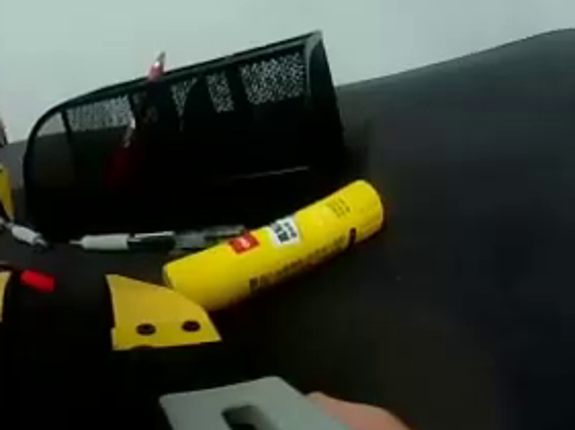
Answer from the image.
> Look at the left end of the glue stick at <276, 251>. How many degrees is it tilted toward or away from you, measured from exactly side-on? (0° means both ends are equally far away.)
Toward by 23°.
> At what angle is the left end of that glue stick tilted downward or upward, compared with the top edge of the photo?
Down by 24°.
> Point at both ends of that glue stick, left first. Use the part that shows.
<168, 293> and <379, 198>
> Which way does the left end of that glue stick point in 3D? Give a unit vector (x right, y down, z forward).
(-0.84, 0.34, -0.41)
